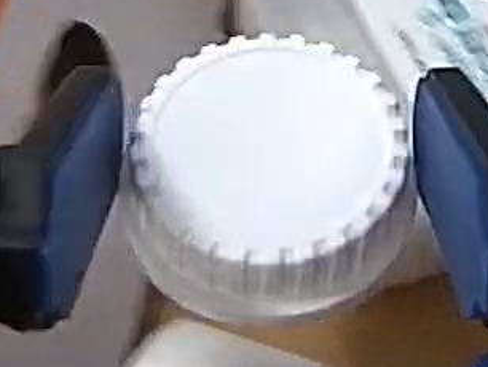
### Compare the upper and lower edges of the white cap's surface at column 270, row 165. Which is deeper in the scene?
upper

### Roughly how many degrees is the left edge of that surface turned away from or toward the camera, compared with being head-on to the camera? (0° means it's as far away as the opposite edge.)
5° away

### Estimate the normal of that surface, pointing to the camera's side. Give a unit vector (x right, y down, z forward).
x=-0.09, y=-0.50, z=-0.86

